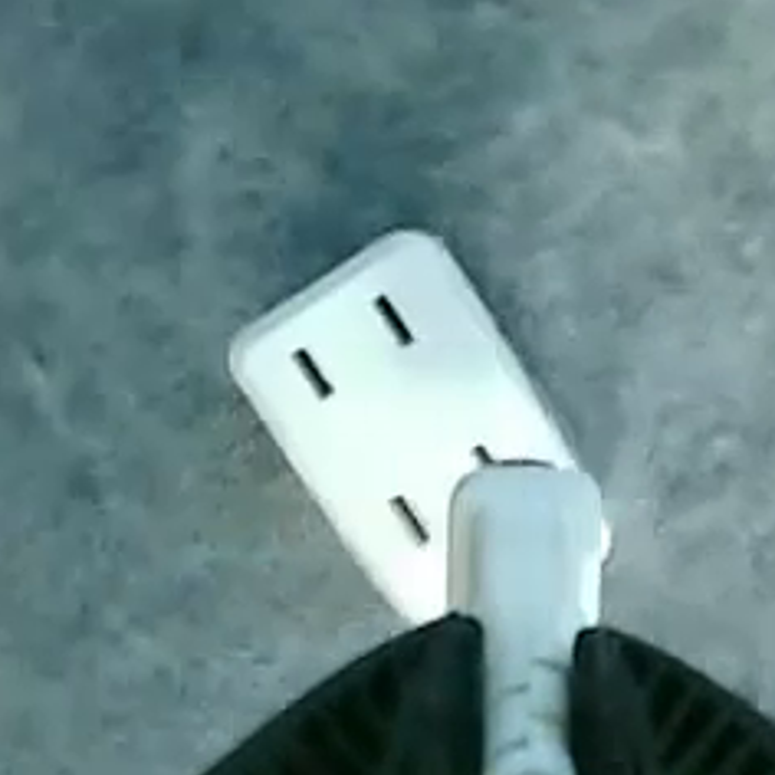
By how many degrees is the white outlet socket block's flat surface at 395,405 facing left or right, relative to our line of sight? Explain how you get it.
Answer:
Normal (right, down, forward): [-0.17, 0.03, -0.99]
Result: left by 9°
